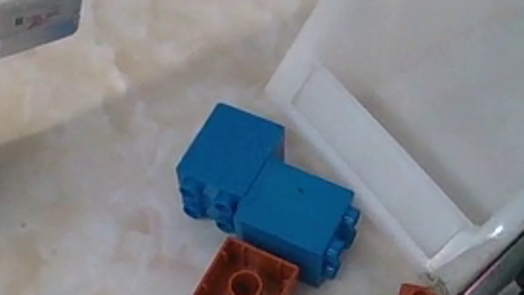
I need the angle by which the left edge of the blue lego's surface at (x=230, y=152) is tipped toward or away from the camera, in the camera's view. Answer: away from the camera by 4 degrees
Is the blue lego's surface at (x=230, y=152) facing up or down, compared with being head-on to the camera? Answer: up
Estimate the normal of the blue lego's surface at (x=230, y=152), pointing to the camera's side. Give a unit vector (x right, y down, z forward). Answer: x=-0.03, y=-0.57, z=-0.82
